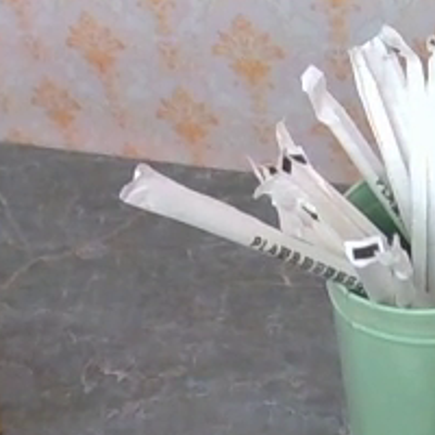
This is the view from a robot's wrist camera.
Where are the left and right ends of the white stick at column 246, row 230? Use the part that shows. column 126, row 181 and column 368, row 282
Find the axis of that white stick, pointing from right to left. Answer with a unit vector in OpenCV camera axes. [-0.68, -0.29, -0.67]
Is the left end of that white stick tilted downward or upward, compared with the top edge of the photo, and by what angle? Upward by 23°.
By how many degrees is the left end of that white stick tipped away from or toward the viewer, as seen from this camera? Toward the viewer by 46°.
